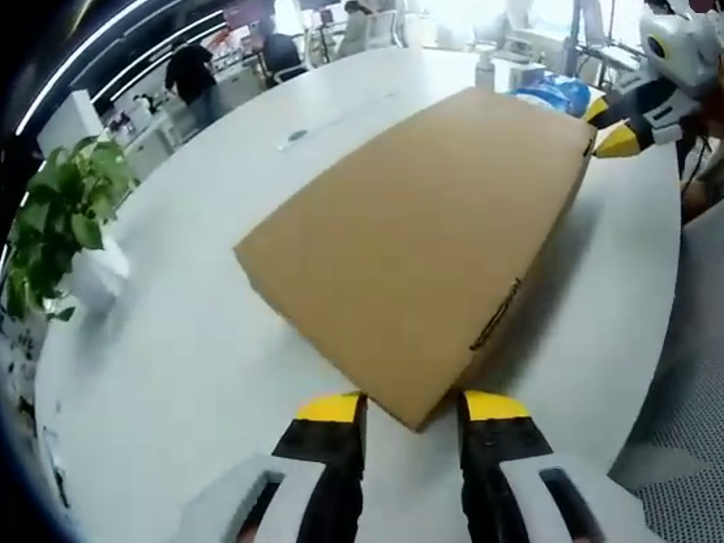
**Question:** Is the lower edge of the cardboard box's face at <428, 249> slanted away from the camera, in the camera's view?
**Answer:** No

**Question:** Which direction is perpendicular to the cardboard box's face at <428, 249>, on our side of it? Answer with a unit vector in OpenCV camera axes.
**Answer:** x=-0.21, y=-0.53, z=-0.82

